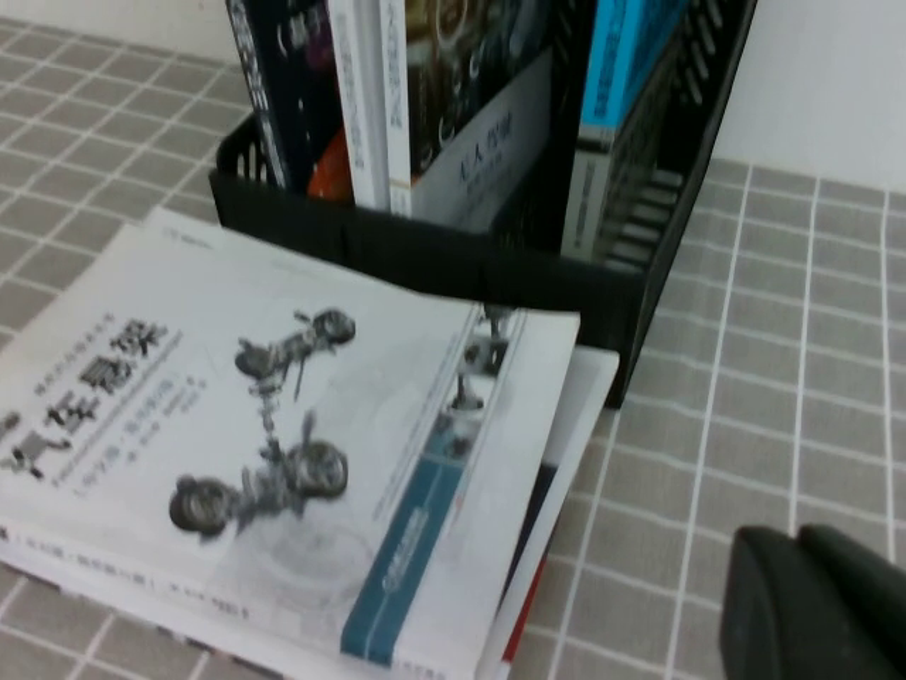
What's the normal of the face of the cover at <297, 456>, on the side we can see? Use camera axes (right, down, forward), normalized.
(0.04, -0.70, -0.71)
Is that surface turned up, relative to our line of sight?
Yes
